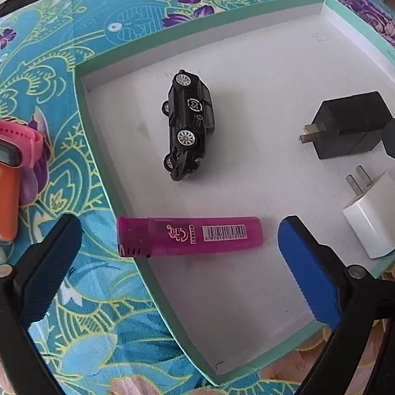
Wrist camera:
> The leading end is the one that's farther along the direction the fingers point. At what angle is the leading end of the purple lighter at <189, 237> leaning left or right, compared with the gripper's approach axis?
Right by 74 degrees.
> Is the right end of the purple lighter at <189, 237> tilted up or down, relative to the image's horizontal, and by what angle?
Up by 2 degrees.
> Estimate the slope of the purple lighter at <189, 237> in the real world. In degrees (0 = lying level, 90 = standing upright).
21 degrees.
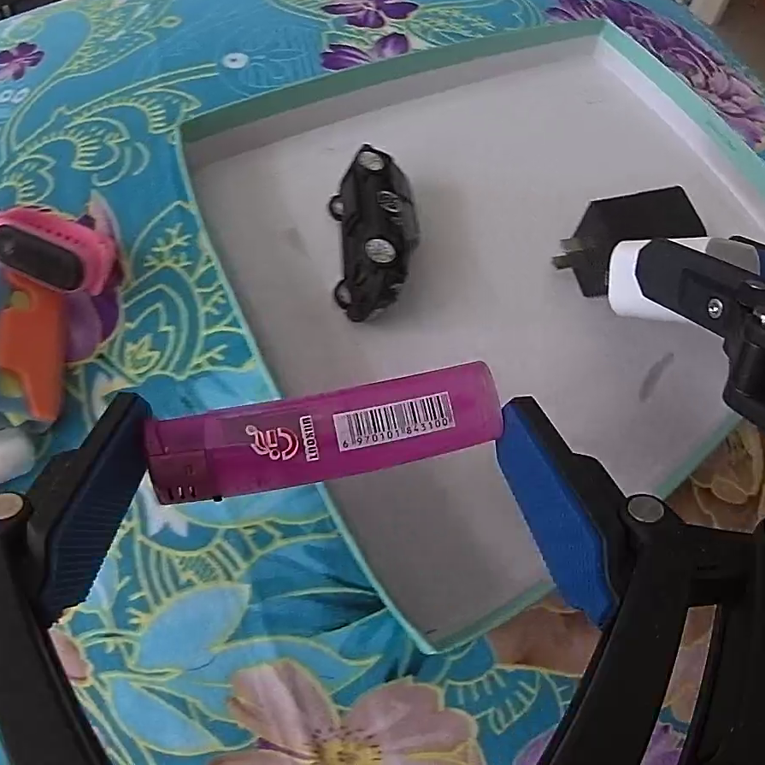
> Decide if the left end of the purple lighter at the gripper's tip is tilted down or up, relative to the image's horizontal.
Down.
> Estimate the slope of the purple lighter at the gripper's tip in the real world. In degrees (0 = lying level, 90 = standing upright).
3 degrees.
